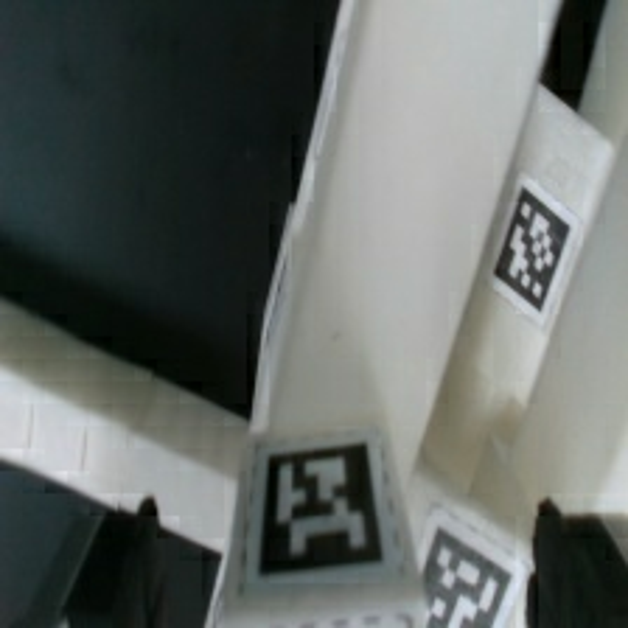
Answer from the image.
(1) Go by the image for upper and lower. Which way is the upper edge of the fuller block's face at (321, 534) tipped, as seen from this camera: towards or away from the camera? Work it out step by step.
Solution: Normal (right, down, forward): (-0.06, -0.93, -0.36)
Result: Away from the camera.
